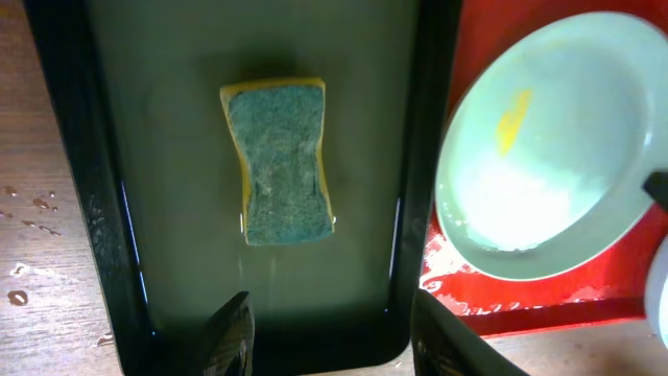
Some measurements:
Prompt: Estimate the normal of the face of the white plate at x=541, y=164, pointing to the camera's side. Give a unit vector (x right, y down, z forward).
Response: [0.17, 0.37, -0.91]

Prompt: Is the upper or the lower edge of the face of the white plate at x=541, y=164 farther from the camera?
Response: Lower.

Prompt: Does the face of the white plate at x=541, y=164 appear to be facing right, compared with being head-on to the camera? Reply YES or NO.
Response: YES

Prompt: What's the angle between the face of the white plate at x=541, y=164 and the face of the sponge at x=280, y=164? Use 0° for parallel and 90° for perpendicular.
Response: 1°.

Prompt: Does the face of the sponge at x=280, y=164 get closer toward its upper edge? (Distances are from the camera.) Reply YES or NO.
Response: YES

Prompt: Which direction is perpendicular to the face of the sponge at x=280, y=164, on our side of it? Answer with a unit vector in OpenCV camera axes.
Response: [0.19, 0.38, -0.90]

